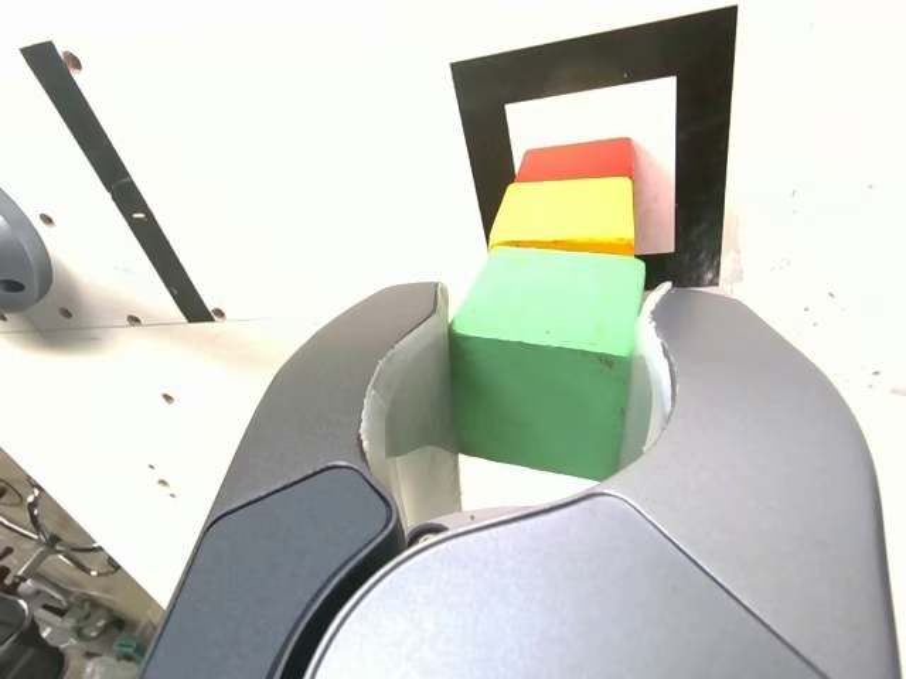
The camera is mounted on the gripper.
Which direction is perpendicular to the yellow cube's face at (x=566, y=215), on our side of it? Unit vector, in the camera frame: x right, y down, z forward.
(-0.19, -0.76, -0.62)
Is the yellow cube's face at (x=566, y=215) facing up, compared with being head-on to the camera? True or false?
true
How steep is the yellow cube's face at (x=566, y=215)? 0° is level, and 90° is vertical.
88 degrees
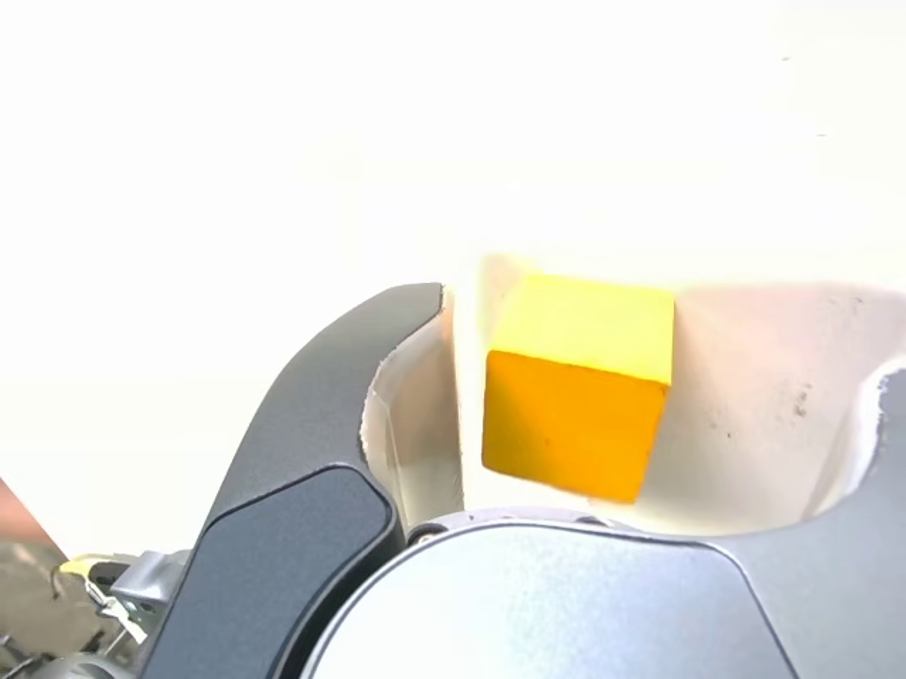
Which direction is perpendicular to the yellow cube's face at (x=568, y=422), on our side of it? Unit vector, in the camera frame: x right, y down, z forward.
(-0.32, 0.49, -0.81)
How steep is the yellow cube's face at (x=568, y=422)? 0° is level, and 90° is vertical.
3 degrees
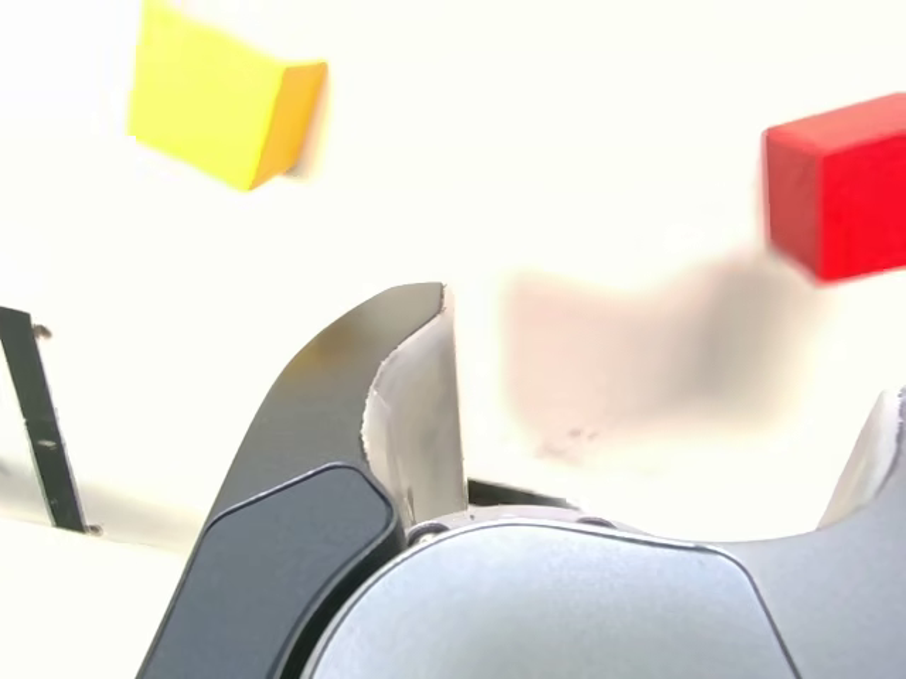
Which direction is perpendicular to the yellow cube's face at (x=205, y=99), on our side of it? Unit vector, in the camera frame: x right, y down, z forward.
(-0.09, 0.45, -0.89)
